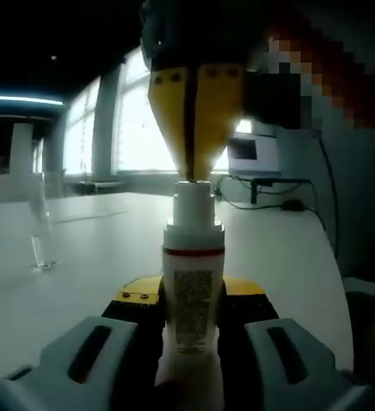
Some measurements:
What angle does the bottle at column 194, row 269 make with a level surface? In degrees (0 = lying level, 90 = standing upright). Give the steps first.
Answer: Ends: upper column 194, row 181; lower column 192, row 354
Axis, lower to upper (right, down, forward): [-0.01, -1.00, -0.05]
Up: [0.00, -0.99, -0.15]
Result: 84 degrees.
